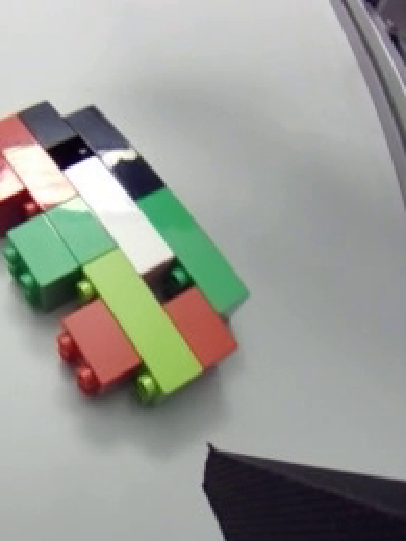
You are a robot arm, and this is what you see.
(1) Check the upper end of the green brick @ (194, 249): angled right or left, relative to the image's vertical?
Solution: left
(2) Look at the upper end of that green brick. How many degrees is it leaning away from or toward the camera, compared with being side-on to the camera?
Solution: away from the camera by 16°
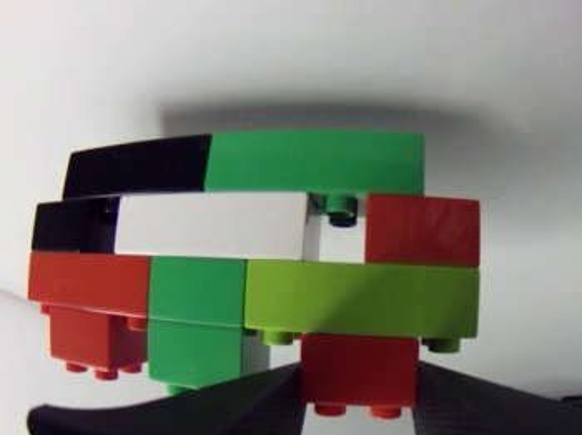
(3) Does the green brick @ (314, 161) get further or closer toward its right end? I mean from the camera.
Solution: closer
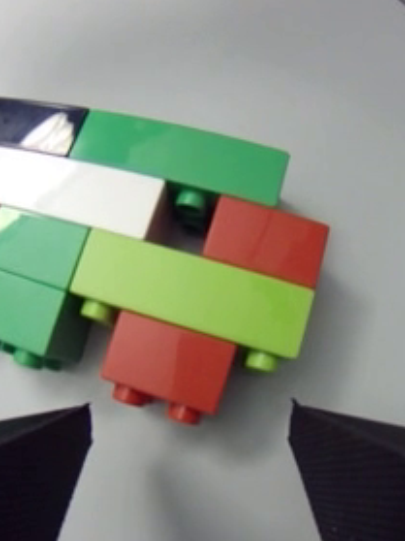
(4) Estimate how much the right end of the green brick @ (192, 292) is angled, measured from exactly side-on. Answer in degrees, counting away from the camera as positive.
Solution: -7
